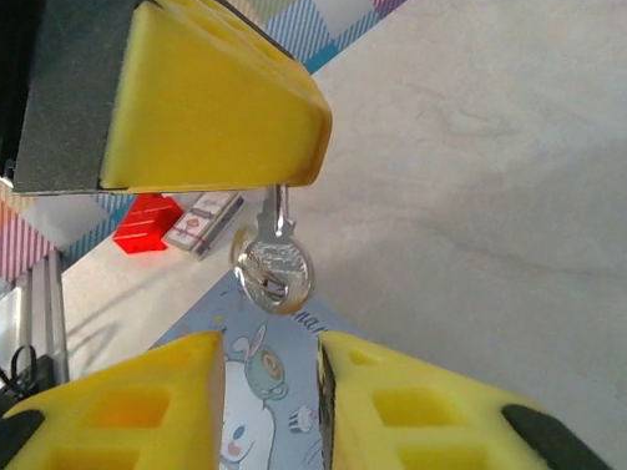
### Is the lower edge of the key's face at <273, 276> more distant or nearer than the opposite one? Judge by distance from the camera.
more distant

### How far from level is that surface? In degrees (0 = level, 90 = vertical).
56°

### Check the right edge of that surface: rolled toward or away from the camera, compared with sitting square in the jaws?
toward

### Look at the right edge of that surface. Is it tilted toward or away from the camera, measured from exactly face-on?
toward

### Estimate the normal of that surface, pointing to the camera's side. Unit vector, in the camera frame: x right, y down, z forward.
[-0.35, 0.29, -0.89]

